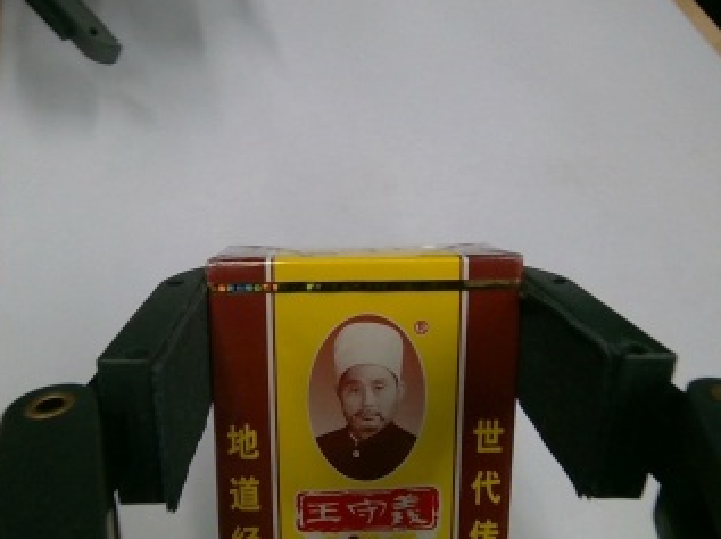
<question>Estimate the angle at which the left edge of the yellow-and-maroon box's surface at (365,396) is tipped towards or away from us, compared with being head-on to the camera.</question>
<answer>Towards by 7 degrees.</answer>
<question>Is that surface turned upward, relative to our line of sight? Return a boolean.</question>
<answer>False</answer>
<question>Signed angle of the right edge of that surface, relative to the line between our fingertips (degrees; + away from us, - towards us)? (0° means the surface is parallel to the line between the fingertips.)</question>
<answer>1</answer>
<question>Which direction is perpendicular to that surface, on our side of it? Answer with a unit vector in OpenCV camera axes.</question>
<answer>[0.10, 0.15, -0.98]</answer>
